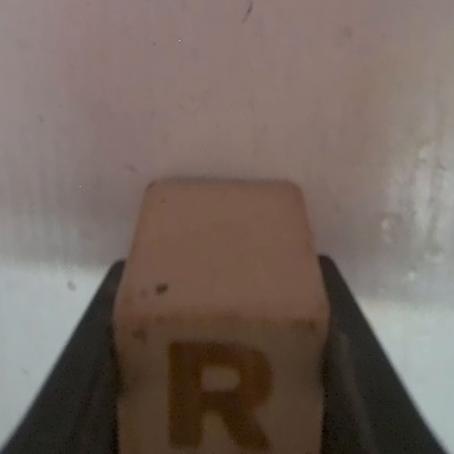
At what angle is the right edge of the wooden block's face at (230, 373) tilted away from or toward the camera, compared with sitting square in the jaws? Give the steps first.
Normal (right, down, forward): [-0.01, 0.54, -0.84]
Line between the fingertips: [1.00, 0.01, -0.01]
Result: 0°
